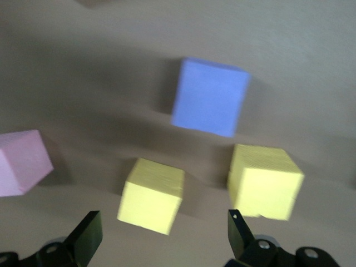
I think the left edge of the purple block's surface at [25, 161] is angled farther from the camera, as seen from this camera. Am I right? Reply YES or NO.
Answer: NO
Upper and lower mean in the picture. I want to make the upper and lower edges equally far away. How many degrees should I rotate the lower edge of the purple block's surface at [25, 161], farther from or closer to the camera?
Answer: turn it farther from the camera by 5°
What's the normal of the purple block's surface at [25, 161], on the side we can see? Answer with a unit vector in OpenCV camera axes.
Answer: [0.98, -0.11, -0.16]
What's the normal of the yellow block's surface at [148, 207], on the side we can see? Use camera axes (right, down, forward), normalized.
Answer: [-0.09, 0.34, -0.93]
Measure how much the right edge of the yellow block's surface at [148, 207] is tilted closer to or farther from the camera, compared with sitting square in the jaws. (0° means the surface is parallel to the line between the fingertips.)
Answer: closer to the camera by 6°
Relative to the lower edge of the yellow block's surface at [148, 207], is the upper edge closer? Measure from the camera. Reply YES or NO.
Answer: YES
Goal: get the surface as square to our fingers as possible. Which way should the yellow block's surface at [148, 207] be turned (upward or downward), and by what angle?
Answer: turn it upward by 14°
